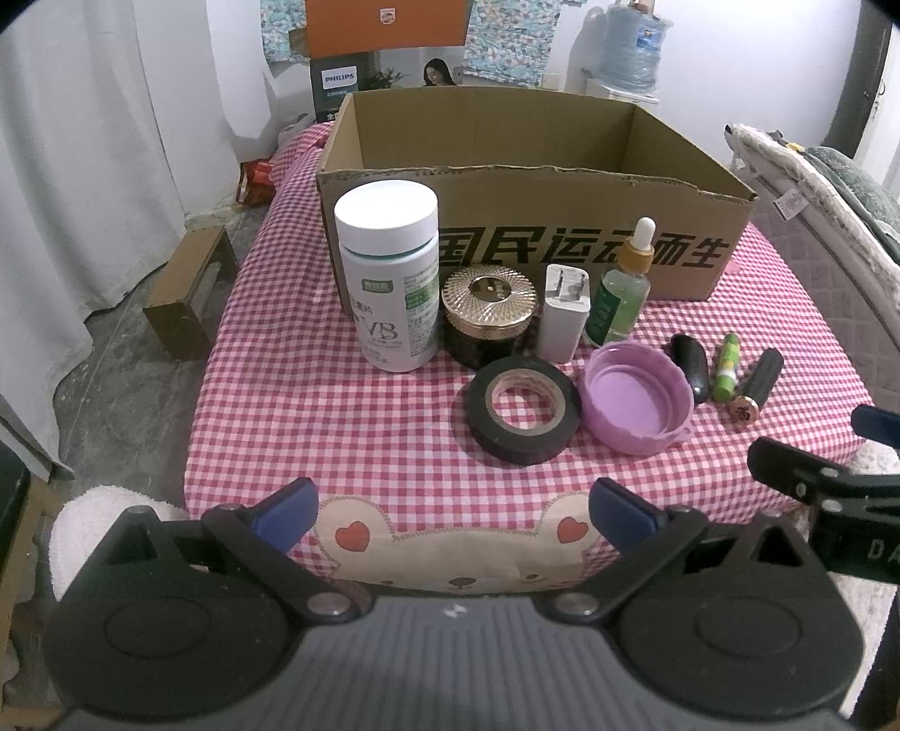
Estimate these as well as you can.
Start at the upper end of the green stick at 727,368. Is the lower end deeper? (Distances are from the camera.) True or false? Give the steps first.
Ends: lower 720,403; upper 732,332
Axis, upper to lower (right, down, forward): [-0.54, 0.68, -0.50]
Result: false
